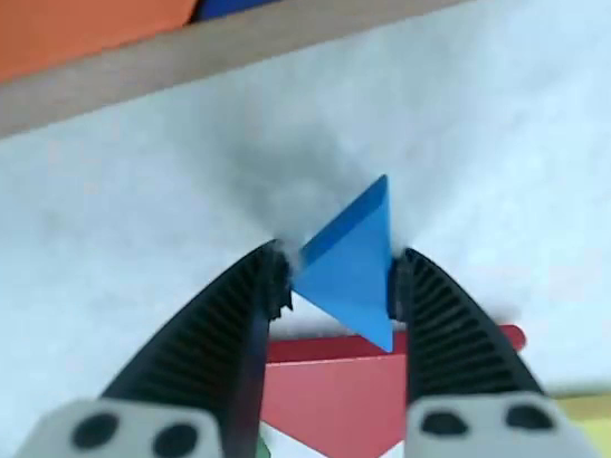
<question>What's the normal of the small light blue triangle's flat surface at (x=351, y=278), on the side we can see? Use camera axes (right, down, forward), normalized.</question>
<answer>[-0.05, 0.48, -0.88]</answer>
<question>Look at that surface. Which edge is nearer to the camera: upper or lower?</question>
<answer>The upper edge</answer>
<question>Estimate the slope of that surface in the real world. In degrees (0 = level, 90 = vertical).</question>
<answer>2 degrees</answer>
